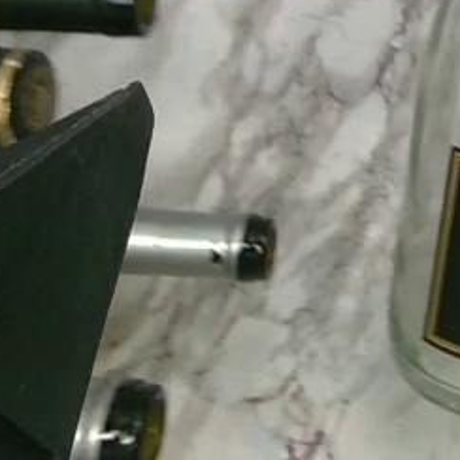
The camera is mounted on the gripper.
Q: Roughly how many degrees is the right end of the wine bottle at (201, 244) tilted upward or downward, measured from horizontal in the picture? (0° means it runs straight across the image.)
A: Down by 3 degrees.
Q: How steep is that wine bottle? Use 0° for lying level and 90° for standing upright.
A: 1 degree.
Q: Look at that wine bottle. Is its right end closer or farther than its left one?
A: Closer.
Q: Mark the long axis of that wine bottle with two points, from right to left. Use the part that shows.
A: (275, 248) and (125, 241)
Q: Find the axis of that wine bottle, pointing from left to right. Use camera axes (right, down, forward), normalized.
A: (0.97, 0.07, -0.23)
